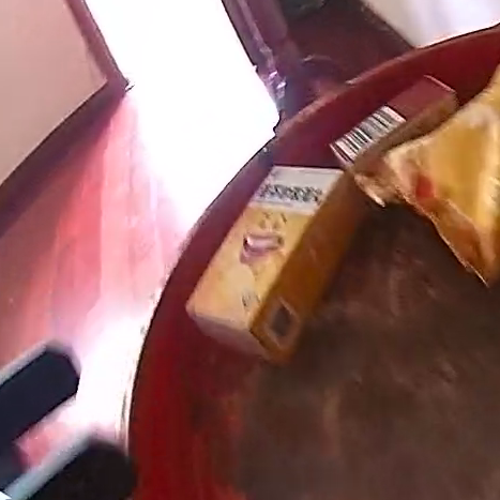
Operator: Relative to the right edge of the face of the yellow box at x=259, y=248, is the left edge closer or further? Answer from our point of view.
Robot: Further.
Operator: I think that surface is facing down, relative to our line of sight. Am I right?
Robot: No.
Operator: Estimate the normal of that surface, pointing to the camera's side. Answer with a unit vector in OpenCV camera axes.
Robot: (-0.55, -0.62, -0.55)
